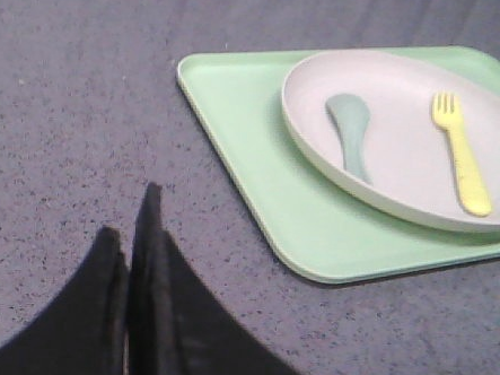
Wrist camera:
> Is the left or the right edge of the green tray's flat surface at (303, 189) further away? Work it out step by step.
Normal (right, down, forward): x=0.26, y=-0.73, z=-0.64
Result: Right
